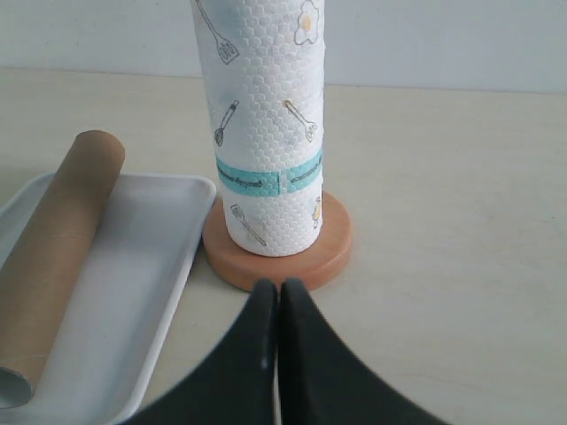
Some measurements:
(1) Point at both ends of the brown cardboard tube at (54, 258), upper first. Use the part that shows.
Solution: (98, 129) and (4, 407)
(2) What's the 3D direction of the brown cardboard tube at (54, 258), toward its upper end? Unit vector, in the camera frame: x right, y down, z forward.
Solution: x=-0.11, y=-0.71, z=0.69
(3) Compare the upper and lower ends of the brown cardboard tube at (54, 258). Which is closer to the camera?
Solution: Lower
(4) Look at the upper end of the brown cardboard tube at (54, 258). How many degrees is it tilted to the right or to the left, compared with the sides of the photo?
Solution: Right by 19°
